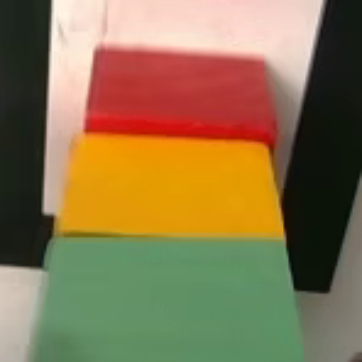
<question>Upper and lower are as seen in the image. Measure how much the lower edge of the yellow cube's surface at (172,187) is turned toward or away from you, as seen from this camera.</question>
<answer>Toward by 66°.</answer>
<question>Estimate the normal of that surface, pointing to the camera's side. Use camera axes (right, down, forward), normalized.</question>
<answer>(0.07, -0.91, -0.40)</answer>
